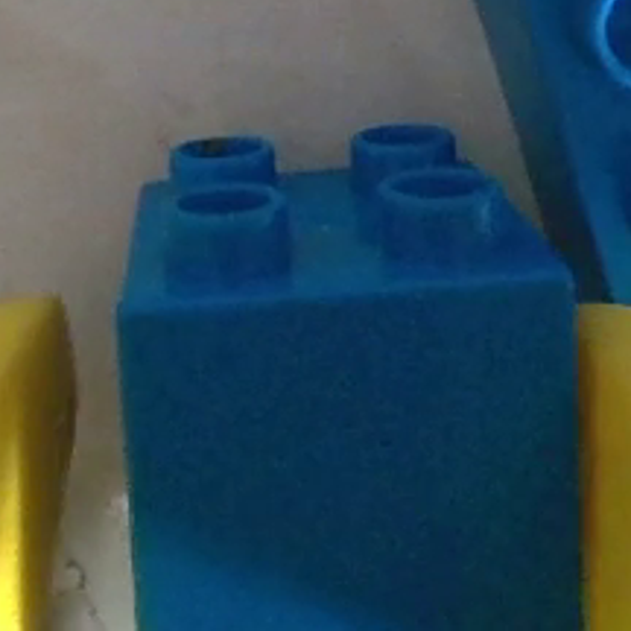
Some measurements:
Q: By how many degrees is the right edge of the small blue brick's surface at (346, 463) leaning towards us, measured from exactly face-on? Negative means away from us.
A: -2
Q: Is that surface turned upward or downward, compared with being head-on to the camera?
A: Downward
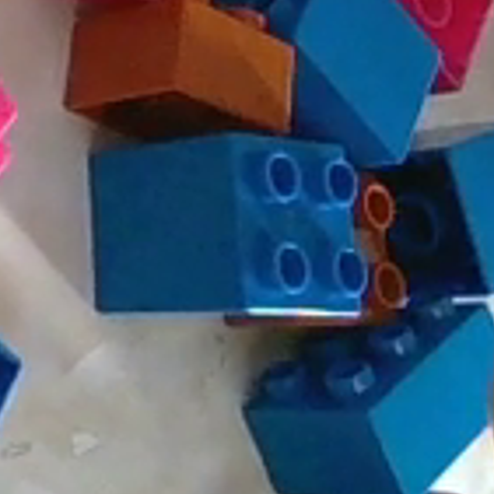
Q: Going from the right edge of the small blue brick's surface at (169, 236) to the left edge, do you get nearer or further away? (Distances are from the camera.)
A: Further away
